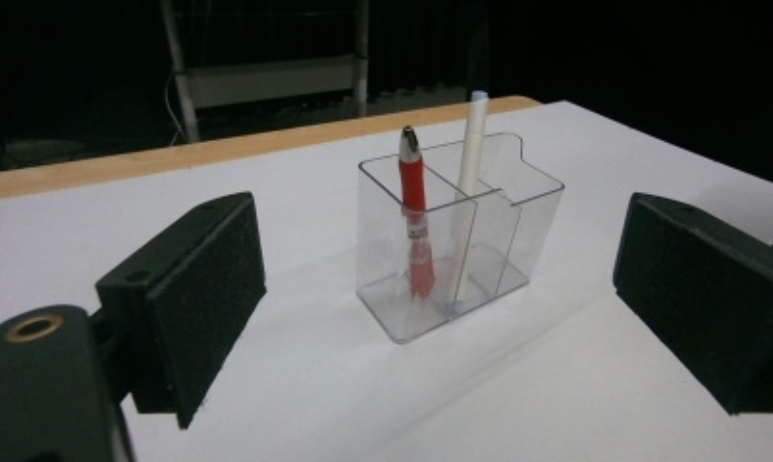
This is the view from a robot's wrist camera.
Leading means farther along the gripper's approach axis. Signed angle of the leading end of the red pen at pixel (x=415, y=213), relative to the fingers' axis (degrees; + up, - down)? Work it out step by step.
Ends: lower (x=424, y=297); upper (x=407, y=127)
Axis, upper to lower (right, down, forward): (0.12, 0.78, 0.61)
Fingers: (0.05, -0.30, 0.95)
Result: -70
